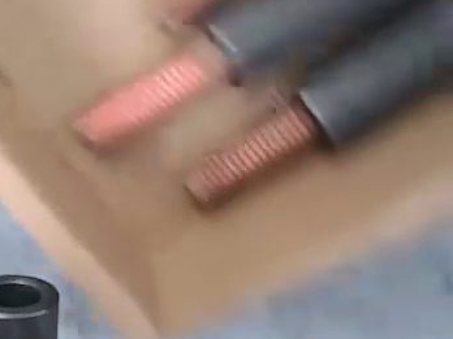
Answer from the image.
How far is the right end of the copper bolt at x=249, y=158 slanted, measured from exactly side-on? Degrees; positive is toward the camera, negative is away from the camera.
4
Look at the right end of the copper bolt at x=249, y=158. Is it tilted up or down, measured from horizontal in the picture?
up
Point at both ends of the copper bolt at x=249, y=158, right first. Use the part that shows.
x=311, y=116 and x=192, y=197
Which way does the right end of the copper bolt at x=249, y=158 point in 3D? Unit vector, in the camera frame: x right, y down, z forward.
[0.82, -0.56, -0.10]
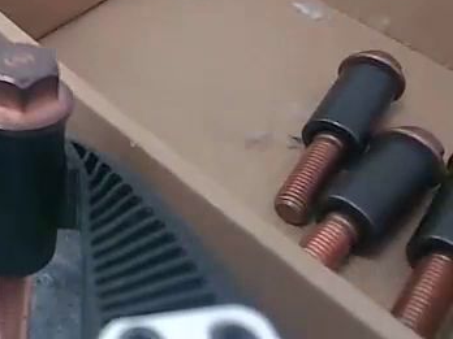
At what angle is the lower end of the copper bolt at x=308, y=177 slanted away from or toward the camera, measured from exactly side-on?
toward the camera by 38°
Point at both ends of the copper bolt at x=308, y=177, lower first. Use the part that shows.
x=282, y=219 and x=335, y=135
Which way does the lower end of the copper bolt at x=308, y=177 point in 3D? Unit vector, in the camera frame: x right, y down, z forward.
[-0.50, 0.66, -0.56]
